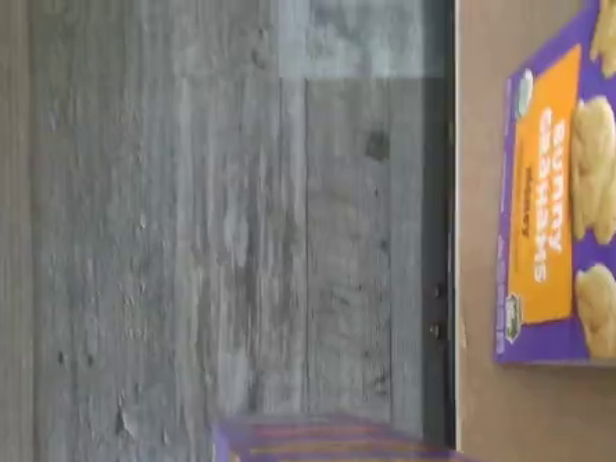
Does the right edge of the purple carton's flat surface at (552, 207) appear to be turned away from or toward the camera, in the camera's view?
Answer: toward the camera
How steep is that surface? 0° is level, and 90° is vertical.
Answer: 89°
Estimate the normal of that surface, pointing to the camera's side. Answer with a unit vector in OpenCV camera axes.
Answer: (-0.99, -0.04, -0.13)
